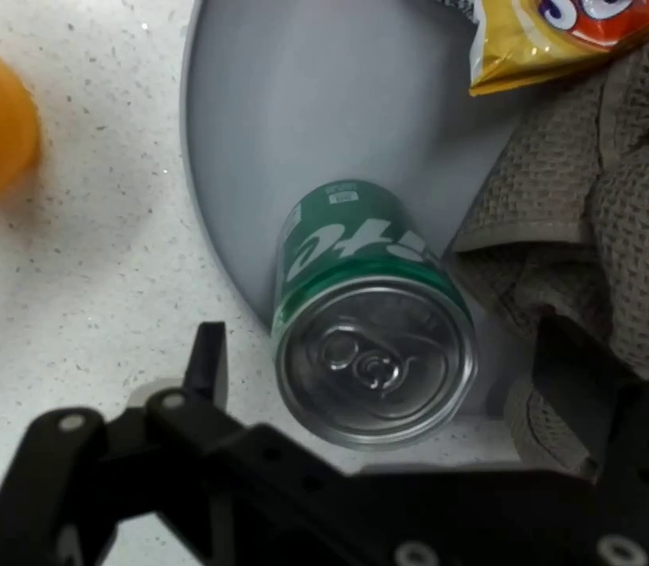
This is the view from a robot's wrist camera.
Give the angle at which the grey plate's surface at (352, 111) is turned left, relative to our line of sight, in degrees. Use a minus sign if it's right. -9
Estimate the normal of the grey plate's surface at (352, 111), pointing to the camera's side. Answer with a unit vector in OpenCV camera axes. x=0.10, y=0.39, z=-0.92
